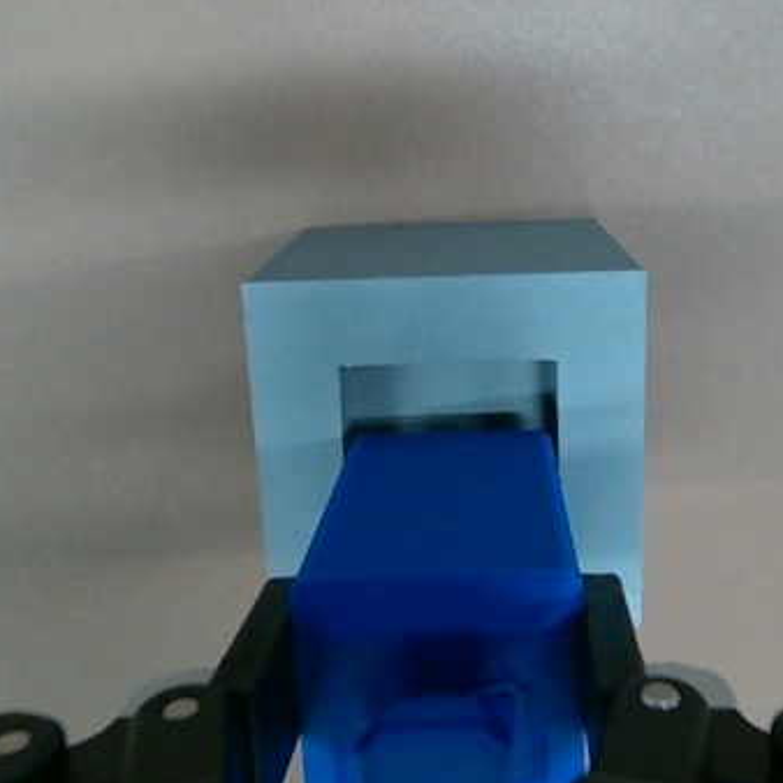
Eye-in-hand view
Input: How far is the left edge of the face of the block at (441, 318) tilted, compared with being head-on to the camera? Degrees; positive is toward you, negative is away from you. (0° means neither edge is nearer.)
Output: -2
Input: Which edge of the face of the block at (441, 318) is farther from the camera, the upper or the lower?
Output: lower
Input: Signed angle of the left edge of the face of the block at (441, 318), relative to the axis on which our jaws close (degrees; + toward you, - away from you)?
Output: 2
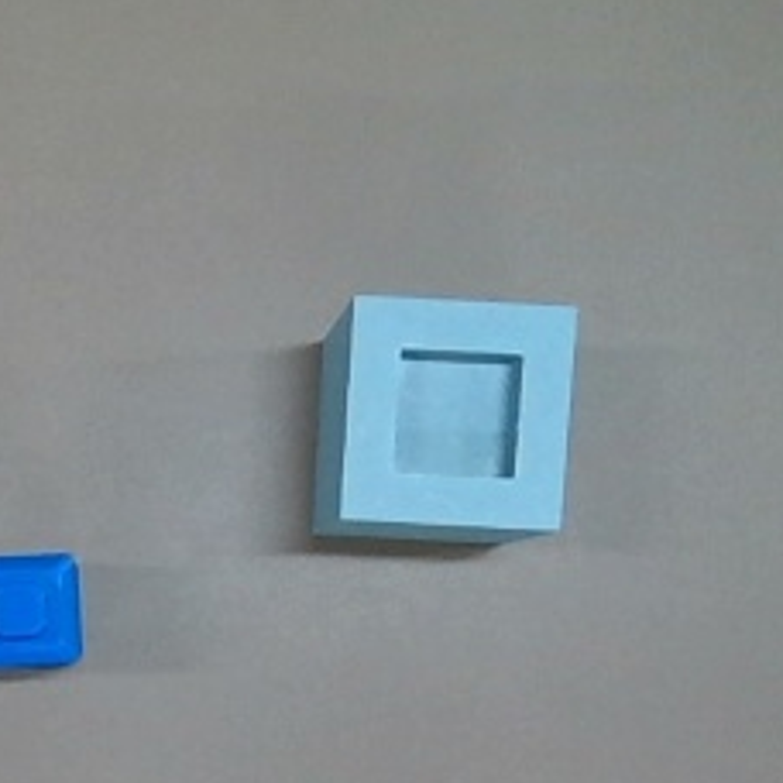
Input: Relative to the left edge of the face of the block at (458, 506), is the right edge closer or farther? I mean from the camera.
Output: farther
